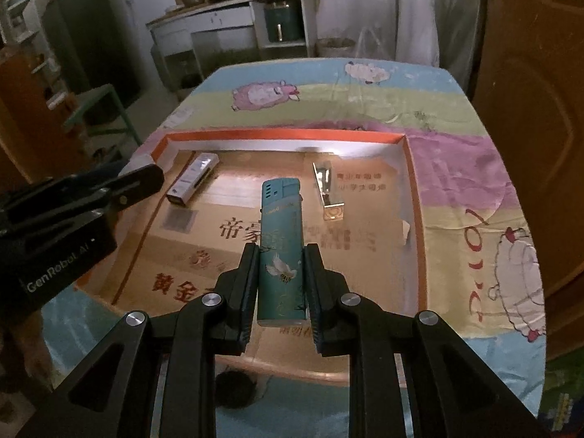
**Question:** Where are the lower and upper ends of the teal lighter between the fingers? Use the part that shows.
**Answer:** 282,326 and 279,178

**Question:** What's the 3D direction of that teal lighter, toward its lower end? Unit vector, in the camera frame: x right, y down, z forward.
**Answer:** x=0.04, y=0.83, z=-0.56

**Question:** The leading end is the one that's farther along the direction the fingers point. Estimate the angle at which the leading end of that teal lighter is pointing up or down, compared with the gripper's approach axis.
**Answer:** Up by 34 deg.

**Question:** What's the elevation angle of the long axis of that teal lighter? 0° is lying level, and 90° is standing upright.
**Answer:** 2 deg.

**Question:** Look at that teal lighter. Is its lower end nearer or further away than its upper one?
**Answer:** Nearer.

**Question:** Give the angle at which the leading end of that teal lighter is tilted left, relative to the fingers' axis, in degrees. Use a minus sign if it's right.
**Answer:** 1

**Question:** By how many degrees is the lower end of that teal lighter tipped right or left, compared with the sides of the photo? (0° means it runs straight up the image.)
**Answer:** Right by 1 deg.

